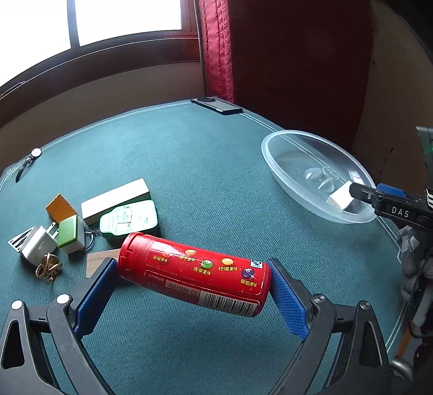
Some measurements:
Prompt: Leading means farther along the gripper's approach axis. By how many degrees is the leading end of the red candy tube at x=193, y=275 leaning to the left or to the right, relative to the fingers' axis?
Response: 74° left

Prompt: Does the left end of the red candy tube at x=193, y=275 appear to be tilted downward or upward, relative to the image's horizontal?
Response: up

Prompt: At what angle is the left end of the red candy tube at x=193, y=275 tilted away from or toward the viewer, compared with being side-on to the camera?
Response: 7° away

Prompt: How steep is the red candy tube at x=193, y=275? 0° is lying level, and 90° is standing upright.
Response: 1°

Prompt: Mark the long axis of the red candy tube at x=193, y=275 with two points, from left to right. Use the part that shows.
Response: x=120, y=250 and x=268, y=293

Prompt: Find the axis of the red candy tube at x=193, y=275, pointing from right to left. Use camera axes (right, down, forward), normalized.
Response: x=-0.97, y=-0.21, z=0.10

